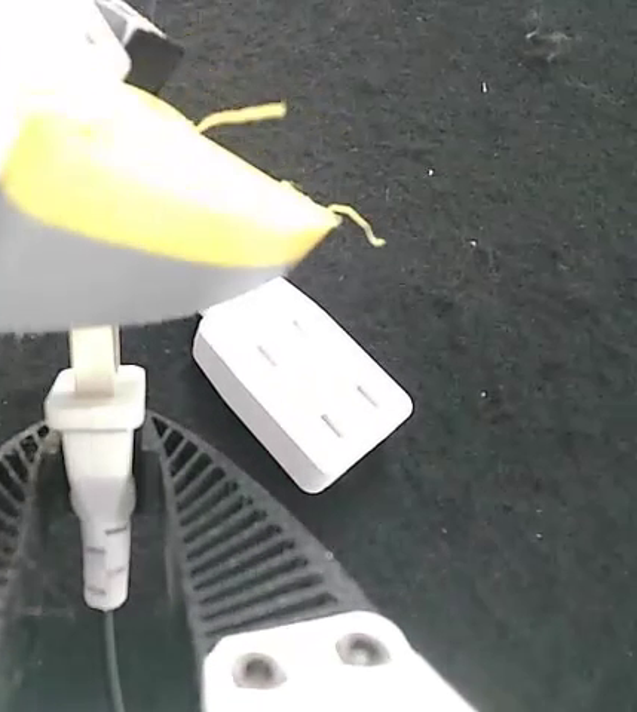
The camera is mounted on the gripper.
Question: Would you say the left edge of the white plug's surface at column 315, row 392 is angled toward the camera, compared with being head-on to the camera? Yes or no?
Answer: Yes

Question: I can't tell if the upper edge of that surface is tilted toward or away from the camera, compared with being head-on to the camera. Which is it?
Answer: Away

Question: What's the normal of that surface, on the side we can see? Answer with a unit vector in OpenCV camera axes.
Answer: (0.30, -0.38, -0.88)

